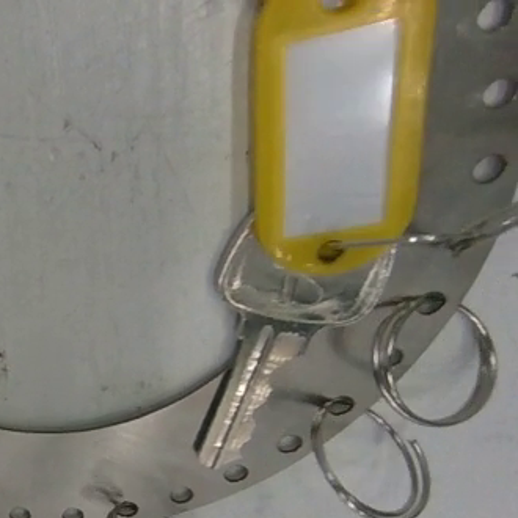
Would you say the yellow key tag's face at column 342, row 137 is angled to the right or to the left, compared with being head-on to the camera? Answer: Right.
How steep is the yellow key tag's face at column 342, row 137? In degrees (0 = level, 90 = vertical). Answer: 3 degrees.
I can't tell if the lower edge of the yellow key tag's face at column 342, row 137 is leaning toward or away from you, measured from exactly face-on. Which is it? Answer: Away.
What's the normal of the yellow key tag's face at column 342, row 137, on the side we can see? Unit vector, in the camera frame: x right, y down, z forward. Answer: [0.30, 0.31, -0.90]
